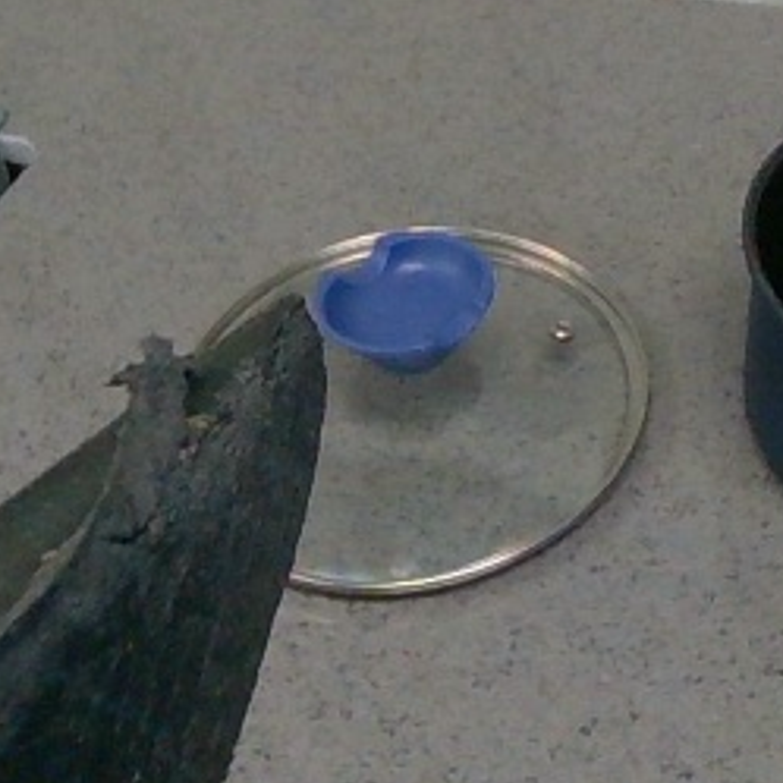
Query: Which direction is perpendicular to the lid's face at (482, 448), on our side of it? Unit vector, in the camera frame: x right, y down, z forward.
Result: (-0.11, -0.70, -0.71)
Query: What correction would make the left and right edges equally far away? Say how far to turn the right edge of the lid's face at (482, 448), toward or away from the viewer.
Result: turn it 5 degrees away from the viewer
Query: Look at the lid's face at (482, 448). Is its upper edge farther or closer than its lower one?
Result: farther
